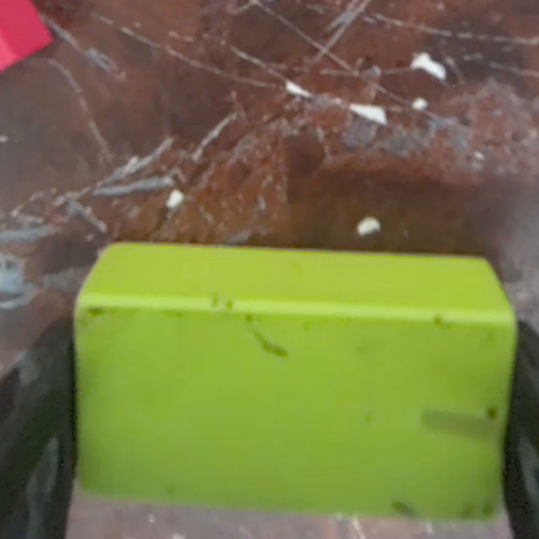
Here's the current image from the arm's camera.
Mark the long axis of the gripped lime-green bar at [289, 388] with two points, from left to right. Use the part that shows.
[63, 367] and [523, 410]
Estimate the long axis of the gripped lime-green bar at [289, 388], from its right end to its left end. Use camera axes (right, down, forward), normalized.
x=-1.00, y=-0.08, z=0.02
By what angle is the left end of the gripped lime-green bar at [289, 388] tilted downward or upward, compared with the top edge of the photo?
5° upward.
